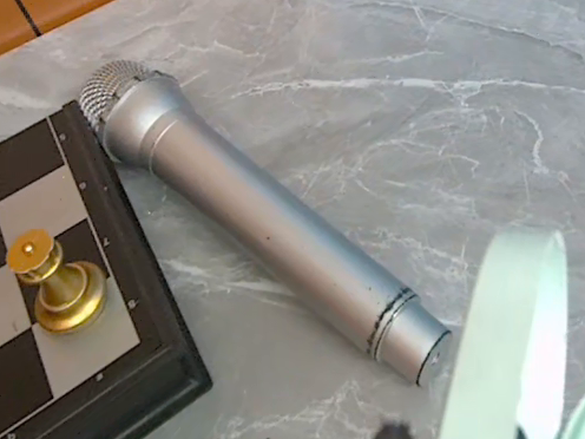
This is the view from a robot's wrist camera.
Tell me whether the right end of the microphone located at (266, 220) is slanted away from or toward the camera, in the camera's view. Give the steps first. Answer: Ends: right (438, 361); left (91, 77)
Axis, left to right (right, down, forward): [0.71, 0.53, -0.46]
Result: Toward the camera.
